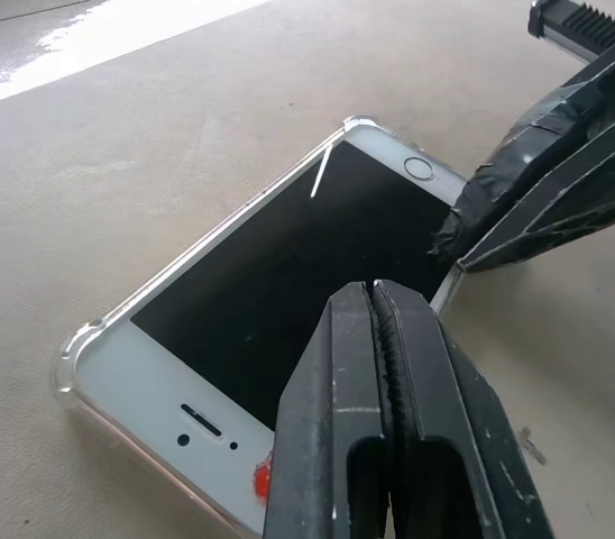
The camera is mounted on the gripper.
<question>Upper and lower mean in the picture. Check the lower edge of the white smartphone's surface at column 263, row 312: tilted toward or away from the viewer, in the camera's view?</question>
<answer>toward</answer>
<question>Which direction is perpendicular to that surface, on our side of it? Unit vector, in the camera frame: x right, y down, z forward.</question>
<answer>x=0.16, y=-0.57, z=-0.81</answer>
